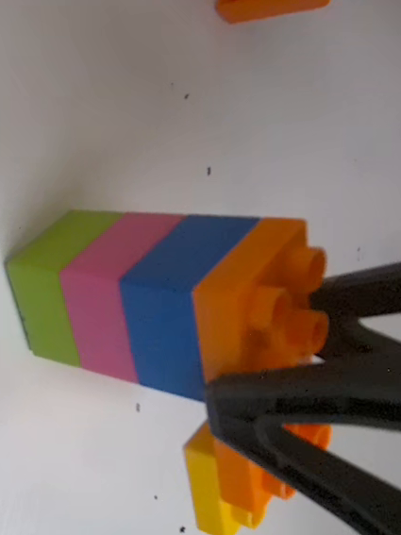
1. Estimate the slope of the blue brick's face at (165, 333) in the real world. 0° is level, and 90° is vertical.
79°
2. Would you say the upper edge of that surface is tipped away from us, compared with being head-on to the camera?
no
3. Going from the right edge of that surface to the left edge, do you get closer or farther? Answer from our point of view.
farther
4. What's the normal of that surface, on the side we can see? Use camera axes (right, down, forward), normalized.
(-0.34, 0.53, -0.78)
